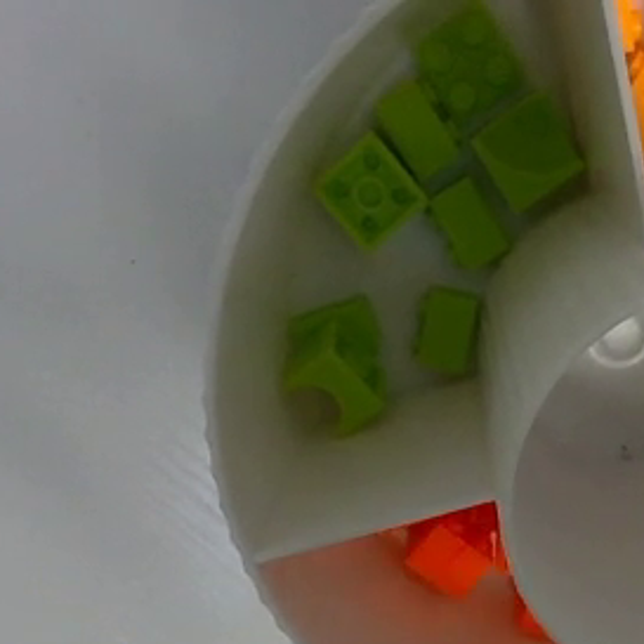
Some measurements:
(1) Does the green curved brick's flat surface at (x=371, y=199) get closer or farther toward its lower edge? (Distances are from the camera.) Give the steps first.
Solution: Normal (right, down, forward): [0.07, 0.35, -0.93]
Result: Farther
